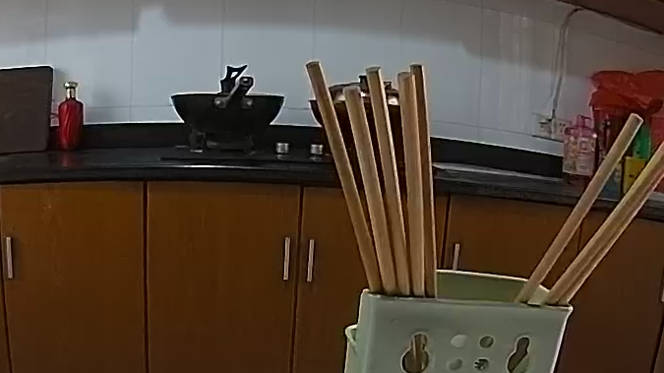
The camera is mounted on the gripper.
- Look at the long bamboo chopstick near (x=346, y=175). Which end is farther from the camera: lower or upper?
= Lower.
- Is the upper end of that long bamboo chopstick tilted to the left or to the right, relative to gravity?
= Left.
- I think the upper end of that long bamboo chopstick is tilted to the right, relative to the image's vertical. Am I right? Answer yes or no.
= No.
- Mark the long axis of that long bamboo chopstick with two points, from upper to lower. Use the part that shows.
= (x=311, y=61) and (x=377, y=291)
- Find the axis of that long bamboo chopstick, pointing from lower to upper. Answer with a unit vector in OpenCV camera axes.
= [-0.26, -0.90, -0.34]
